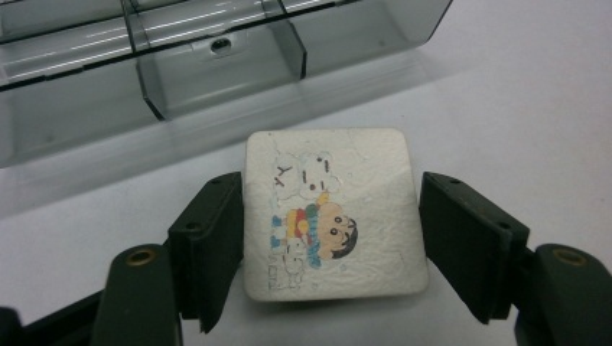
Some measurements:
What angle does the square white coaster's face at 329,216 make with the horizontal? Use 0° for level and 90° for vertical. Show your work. Normal (right, down, forward): (0.03, -0.35, -0.94)
Up: (0.06, -0.36, -0.93)
Result: 2 degrees
